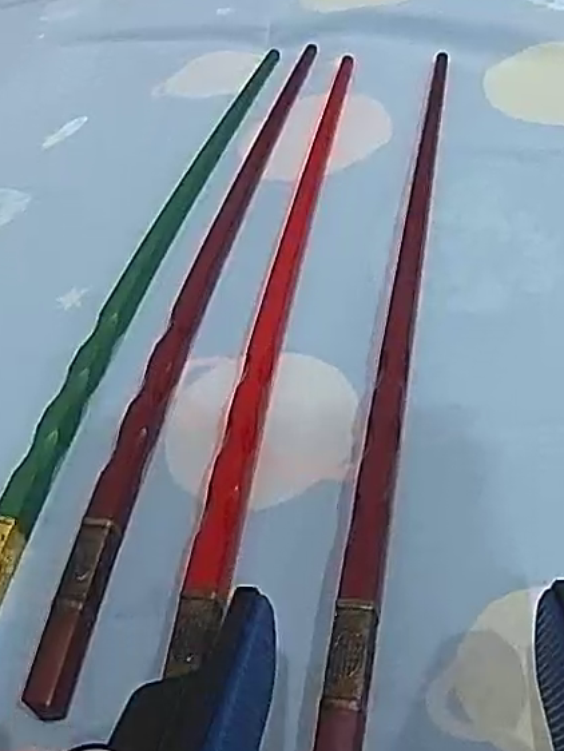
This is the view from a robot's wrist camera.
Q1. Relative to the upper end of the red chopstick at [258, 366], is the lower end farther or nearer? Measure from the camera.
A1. Nearer

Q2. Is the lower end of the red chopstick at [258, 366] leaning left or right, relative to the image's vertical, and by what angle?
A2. Left by 15°

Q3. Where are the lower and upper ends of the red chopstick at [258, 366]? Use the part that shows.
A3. [184, 680] and [348, 56]

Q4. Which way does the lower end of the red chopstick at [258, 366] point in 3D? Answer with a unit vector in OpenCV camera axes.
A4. [-0.18, 0.74, -0.65]

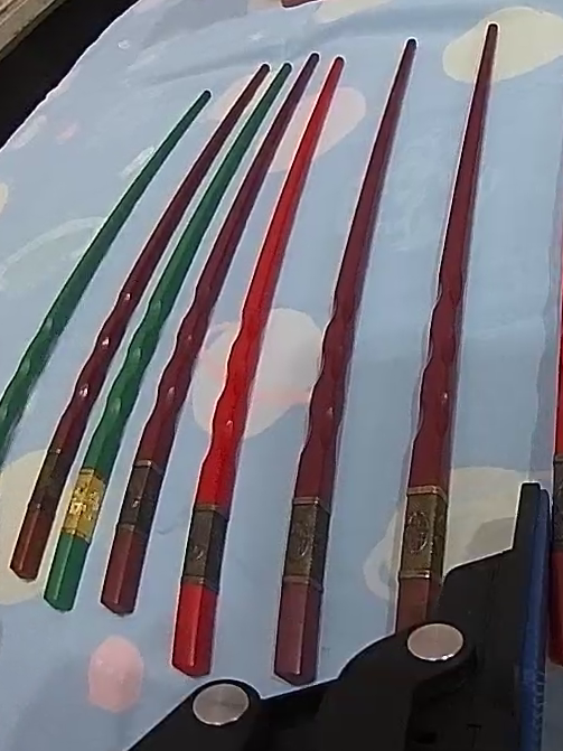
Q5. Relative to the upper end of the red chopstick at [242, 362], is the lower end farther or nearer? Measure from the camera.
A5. Nearer

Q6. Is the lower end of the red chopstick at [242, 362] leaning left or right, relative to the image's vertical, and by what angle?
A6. Left by 14°

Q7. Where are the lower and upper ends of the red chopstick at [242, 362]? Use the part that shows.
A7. [190, 675] and [339, 58]

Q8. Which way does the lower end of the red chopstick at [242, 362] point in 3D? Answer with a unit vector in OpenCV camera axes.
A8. [-0.17, 0.82, -0.55]

